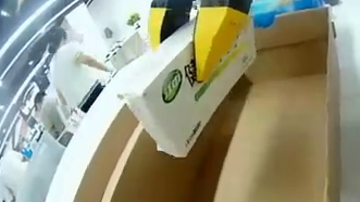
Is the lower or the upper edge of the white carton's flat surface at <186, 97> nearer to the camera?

Upper.

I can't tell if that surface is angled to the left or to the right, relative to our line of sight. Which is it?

Right.

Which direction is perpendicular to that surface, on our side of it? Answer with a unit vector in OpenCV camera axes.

[0.70, 0.14, -0.70]

